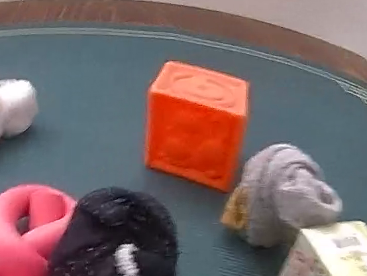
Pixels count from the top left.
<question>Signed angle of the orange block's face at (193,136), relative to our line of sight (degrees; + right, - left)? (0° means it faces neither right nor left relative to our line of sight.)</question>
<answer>-12</answer>
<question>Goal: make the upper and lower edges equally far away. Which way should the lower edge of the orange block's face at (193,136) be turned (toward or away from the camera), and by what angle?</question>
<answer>turn it toward the camera by 28°</answer>
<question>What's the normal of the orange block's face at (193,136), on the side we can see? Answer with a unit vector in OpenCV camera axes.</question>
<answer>[-0.20, 0.46, -0.86]</answer>
